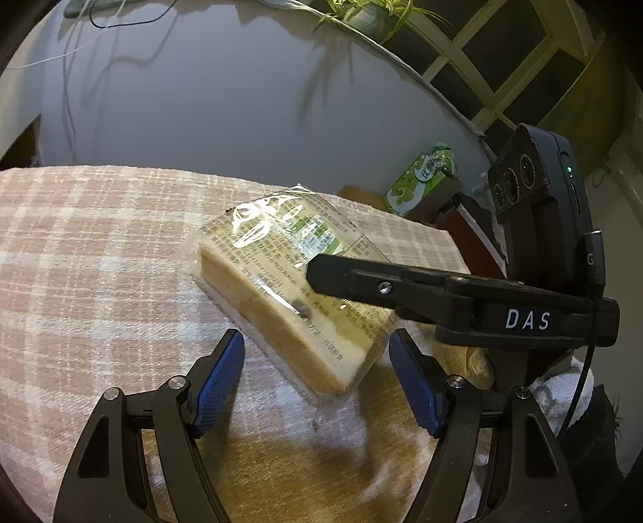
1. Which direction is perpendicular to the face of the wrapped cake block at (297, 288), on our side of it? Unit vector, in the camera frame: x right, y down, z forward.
[0.47, -0.51, -0.72]
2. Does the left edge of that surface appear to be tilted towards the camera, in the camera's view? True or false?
true
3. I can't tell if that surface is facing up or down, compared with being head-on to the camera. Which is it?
up
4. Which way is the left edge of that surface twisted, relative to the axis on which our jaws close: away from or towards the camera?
towards
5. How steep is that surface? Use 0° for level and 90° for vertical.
2°
